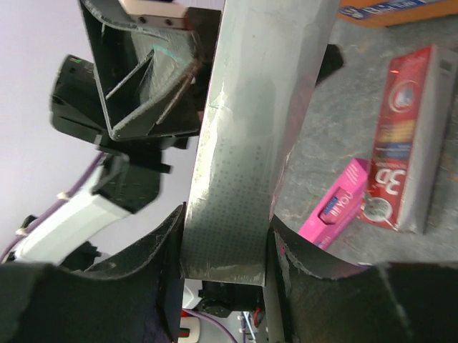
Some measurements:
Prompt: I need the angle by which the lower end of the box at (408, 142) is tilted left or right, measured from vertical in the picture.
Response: Left by 11°

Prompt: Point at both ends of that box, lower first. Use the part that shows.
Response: (392, 229) and (427, 46)

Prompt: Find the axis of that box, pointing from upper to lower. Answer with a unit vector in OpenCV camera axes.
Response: (-0.18, 0.98, 0.01)

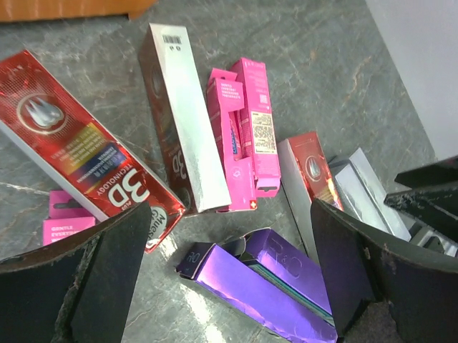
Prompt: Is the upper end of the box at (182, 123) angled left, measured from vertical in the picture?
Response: Yes

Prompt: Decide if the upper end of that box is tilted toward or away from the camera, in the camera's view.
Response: Away

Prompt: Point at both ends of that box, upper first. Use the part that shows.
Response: (156, 22) and (205, 211)

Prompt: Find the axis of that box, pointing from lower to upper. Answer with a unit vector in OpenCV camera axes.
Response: (-0.26, -0.96, 0.08)

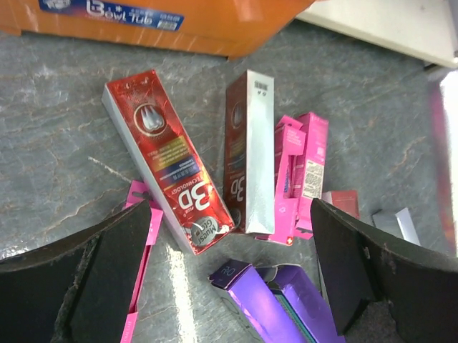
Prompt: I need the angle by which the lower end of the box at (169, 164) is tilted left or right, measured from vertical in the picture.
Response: Right by 28°

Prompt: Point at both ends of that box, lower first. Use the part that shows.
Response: (213, 245) and (123, 76)

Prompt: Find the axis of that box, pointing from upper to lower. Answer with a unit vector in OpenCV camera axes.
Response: (0.45, 0.89, 0.07)

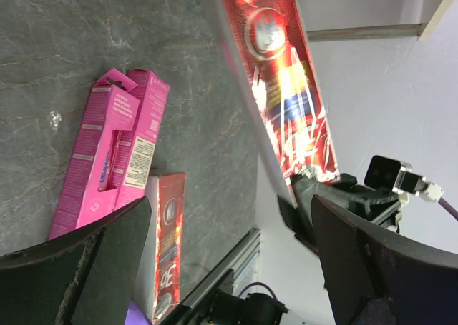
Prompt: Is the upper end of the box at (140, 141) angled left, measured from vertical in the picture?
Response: No

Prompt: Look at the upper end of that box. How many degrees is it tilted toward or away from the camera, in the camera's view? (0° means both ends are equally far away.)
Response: Away by 9°

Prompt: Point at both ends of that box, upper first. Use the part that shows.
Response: (158, 73) and (121, 209)

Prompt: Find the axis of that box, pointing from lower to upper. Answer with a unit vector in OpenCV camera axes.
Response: (0.22, -0.96, 0.15)

